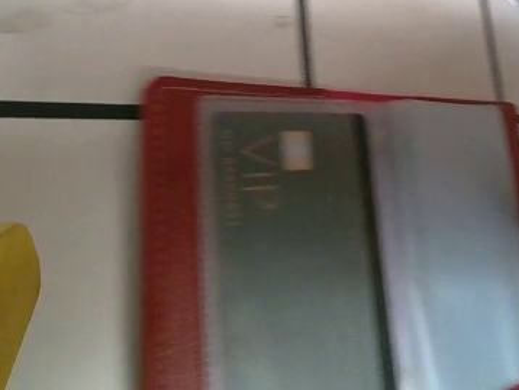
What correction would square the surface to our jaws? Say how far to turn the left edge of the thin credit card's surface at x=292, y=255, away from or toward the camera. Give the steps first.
Normal (right, down, forward): (0.52, -0.05, -0.85)
Line between the fingertips: (1.00, 0.01, -0.09)
Result: Turn it away from the camera by 37 deg.
